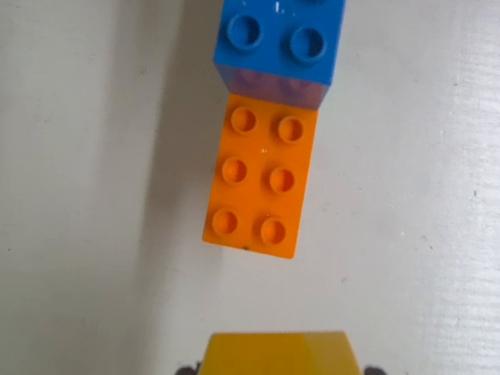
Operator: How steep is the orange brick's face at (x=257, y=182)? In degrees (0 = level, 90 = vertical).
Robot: 2 deg
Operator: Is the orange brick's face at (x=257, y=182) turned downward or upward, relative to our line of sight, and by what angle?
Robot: 1 deg down
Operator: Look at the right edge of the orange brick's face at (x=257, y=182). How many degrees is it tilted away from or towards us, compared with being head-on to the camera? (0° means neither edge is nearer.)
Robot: 5 deg towards
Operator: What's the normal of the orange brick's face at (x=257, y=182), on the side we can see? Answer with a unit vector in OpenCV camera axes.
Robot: x=-0.10, y=0.03, z=-0.99
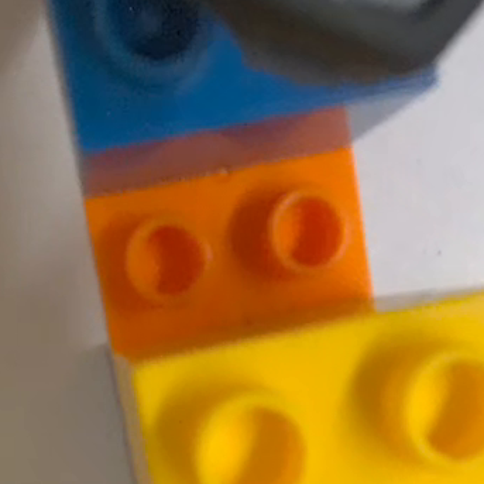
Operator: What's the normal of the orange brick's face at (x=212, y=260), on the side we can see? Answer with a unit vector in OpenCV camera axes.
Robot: x=0.00, y=-0.14, z=-0.99
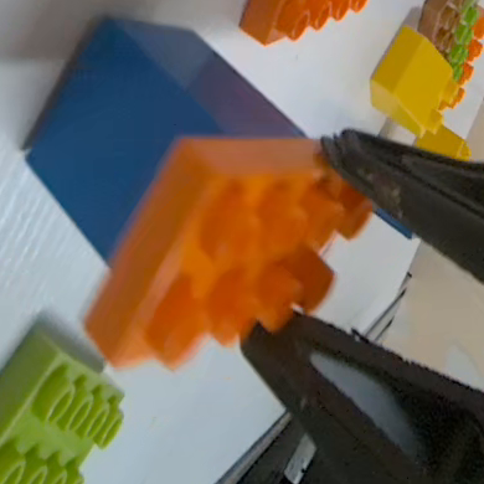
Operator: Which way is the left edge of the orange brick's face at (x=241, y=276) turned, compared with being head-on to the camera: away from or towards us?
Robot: towards
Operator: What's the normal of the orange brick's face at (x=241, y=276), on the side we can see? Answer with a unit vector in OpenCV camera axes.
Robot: x=0.70, y=0.53, z=-0.48
